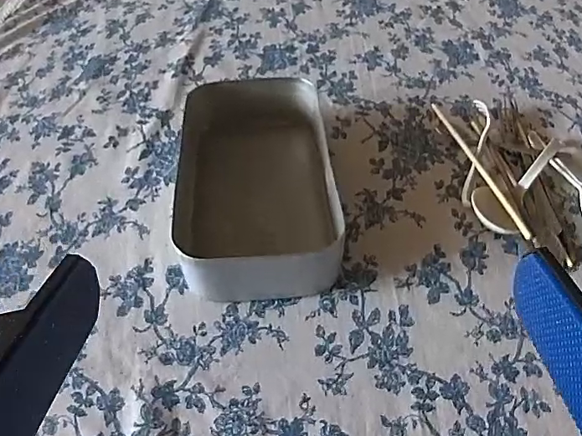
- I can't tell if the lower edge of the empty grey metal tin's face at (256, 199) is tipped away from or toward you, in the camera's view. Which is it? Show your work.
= Normal (right, down, forward): [-0.03, -0.64, -0.77]
Result: toward me
